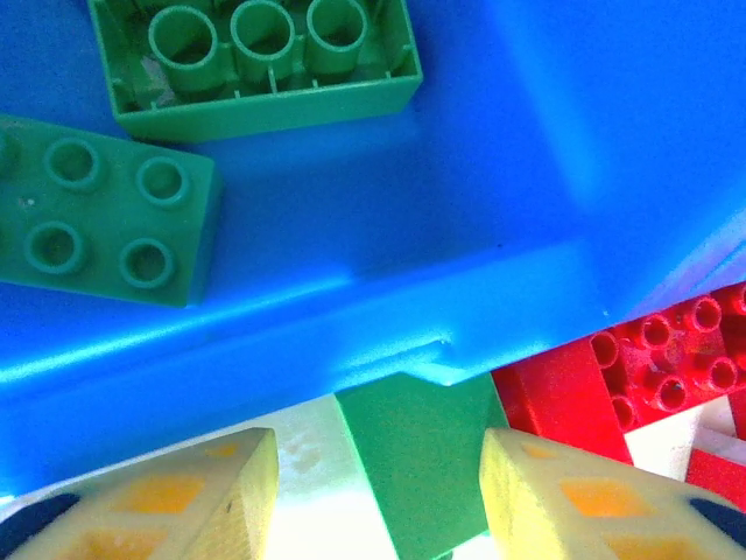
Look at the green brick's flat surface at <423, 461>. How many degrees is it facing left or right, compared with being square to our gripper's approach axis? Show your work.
Normal (right, down, forward): [0.20, -0.01, -0.98]
Fingers: [0.02, -0.49, 0.87]
Result: right by 15 degrees
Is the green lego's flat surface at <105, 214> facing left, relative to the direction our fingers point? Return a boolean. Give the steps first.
Normal (right, down, forward): [0.20, -0.04, -0.98]
Fingers: [0.02, -0.49, 0.87]
Result: false
